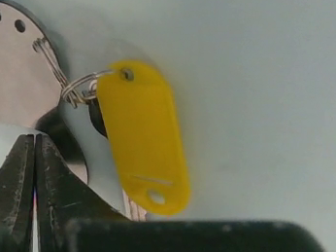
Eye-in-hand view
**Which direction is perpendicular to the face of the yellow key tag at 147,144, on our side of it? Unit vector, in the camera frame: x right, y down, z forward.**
[-0.42, 0.47, -0.78]

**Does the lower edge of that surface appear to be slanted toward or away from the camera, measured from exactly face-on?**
away

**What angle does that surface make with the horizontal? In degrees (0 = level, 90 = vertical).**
0 degrees

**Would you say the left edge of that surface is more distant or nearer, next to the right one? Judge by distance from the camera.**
more distant

